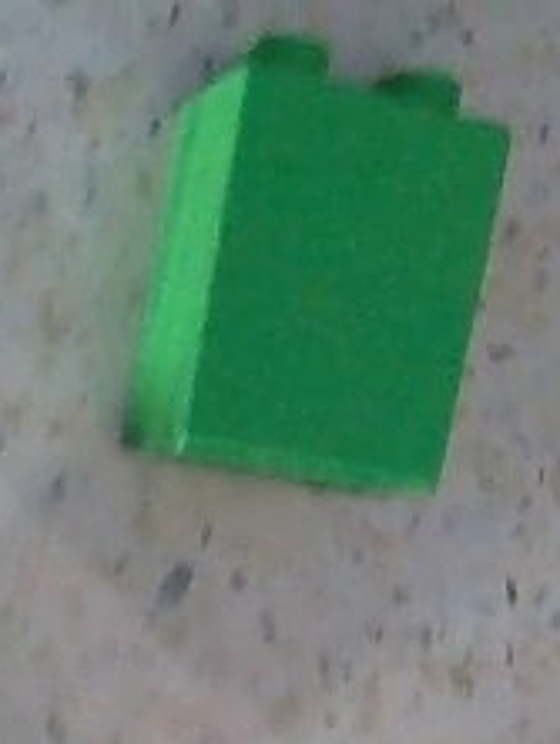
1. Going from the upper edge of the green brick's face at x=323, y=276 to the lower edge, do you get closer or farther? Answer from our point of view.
closer
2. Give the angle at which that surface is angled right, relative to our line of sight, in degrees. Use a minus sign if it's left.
29
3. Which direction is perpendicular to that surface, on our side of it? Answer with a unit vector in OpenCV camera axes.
(0.46, -0.09, -0.88)
